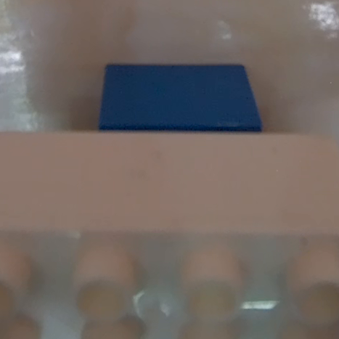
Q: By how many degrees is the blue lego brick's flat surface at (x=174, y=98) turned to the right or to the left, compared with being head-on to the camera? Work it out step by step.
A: Normal (right, down, forward): x=0.04, y=-0.70, z=-0.71
Result: Right by 4 degrees
